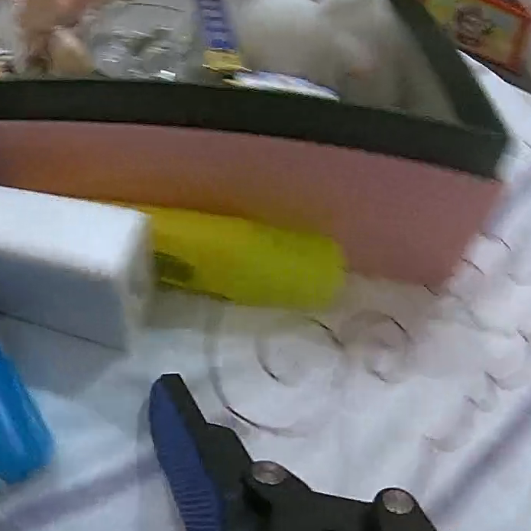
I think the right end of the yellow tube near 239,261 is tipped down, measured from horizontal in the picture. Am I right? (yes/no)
yes
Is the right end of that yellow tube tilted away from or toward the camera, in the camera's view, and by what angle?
away from the camera by 6 deg
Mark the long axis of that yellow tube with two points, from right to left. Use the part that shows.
344,285 and 132,239
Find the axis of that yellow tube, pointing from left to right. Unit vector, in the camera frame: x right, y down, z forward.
x=0.97, y=0.21, z=0.16
